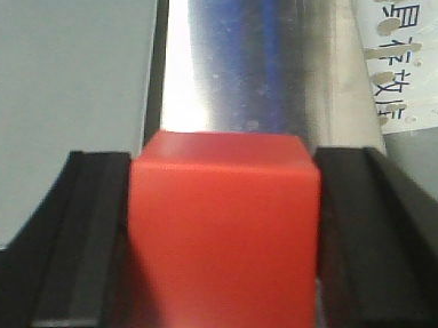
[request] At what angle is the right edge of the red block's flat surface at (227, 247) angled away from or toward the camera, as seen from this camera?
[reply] 0°
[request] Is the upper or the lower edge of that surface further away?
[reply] lower
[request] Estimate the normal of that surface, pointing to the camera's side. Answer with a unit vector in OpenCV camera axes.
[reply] (-0.01, 0.29, -0.96)
